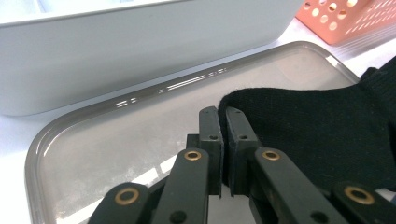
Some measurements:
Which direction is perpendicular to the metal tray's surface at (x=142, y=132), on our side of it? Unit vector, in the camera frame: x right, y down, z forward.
(0.16, -0.53, -0.83)
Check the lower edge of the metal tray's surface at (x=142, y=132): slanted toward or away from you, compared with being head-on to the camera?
Toward me
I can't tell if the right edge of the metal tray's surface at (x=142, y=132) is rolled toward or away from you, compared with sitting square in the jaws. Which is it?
Away from me
